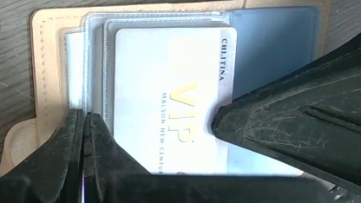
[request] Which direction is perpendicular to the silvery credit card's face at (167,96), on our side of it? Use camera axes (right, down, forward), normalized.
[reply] (0.46, 0.24, -0.85)
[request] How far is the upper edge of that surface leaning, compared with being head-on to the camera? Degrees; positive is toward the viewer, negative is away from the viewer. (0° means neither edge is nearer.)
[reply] 15
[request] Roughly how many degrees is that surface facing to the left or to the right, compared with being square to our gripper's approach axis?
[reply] Right by 18 degrees
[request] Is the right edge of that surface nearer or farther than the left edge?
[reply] Farther
